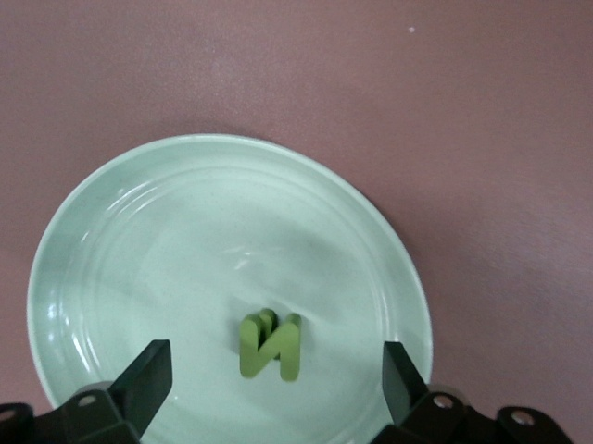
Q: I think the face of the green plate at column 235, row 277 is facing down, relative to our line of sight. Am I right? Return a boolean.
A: true
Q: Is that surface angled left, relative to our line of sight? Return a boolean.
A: true
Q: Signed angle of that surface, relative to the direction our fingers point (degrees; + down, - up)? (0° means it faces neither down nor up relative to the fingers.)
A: 5
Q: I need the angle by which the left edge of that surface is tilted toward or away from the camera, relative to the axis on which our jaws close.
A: away from the camera by 7 degrees
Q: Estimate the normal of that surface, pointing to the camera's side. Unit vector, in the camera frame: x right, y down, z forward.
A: [-0.12, 0.17, -0.98]
